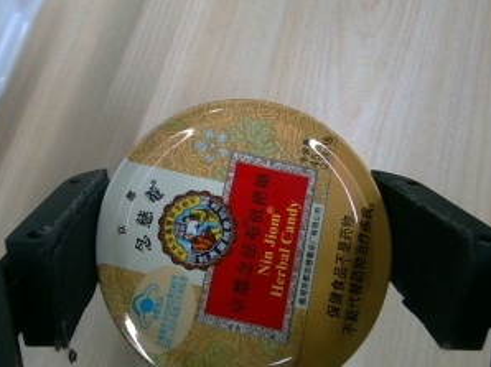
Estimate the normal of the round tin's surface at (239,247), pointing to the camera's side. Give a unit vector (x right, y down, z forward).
(0.09, -0.06, -0.99)

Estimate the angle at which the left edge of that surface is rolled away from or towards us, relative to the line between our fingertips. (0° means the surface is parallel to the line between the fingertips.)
1 degree away

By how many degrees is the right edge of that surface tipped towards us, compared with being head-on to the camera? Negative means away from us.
-4

